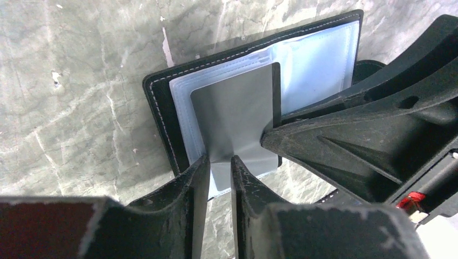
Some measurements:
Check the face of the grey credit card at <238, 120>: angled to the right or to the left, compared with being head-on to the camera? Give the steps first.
Normal (right, down, forward): [0.42, 0.47, -0.78]
Result: to the right
